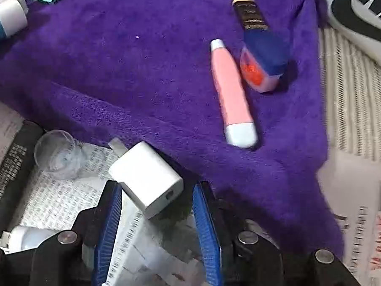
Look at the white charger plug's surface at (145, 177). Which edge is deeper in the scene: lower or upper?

upper

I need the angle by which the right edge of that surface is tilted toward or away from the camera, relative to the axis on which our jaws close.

8° toward

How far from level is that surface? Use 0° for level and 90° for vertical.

7°

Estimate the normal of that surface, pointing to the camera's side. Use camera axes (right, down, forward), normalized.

(-0.02, -0.35, -0.94)

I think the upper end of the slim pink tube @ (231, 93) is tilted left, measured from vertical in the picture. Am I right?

yes

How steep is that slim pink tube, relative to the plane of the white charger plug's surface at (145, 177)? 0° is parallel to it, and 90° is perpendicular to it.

6°

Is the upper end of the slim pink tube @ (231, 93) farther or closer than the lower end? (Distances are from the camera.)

farther

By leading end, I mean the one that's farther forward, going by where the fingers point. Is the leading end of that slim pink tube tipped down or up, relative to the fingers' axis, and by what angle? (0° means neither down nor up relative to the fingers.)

44° up

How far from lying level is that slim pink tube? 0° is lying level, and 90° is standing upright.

0°

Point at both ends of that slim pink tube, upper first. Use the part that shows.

(215, 39) and (244, 148)

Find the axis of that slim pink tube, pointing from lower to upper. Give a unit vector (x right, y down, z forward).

(-0.11, -0.89, 0.44)

